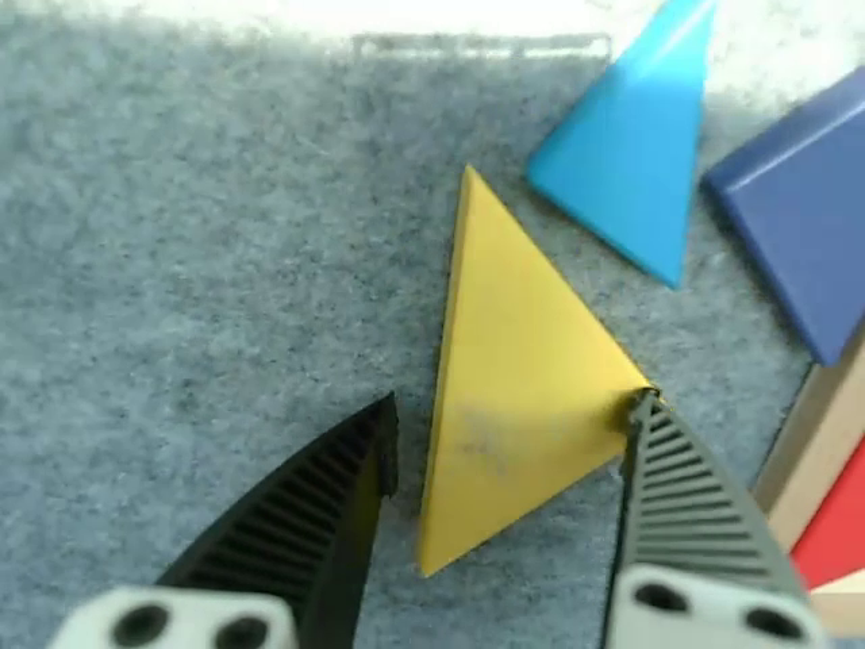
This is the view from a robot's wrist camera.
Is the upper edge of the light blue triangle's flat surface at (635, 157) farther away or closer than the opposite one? closer
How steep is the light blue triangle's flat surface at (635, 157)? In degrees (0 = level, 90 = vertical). 2 degrees
